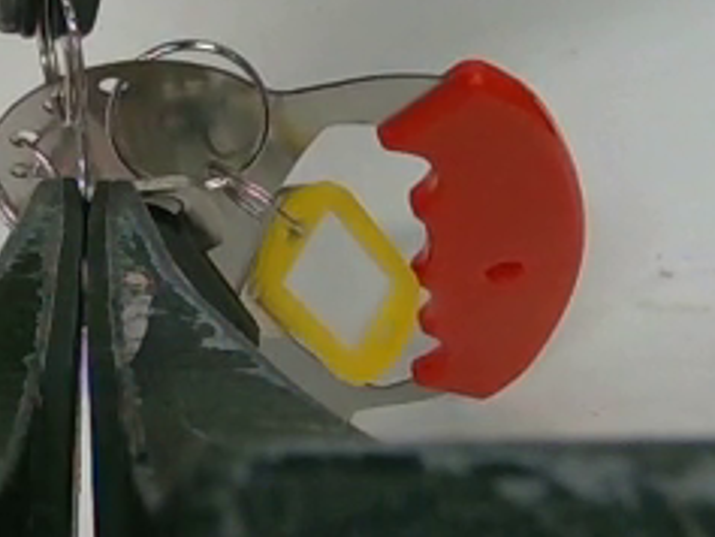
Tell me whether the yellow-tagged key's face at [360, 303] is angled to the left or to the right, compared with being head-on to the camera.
To the right
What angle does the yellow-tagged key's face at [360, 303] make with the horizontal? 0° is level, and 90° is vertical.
78 degrees
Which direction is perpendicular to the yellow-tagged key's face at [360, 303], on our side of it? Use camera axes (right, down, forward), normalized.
x=0.66, y=0.36, z=-0.65
